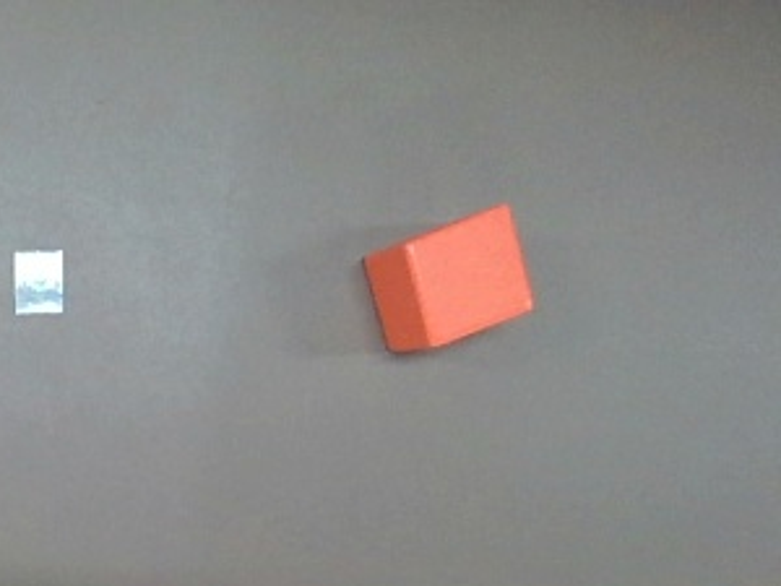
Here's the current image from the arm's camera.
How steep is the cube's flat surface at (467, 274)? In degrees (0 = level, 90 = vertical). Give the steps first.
Normal (right, down, forward): (0.34, -0.01, -0.94)
Up: (0.38, -0.06, -0.92)
Result: 4 deg

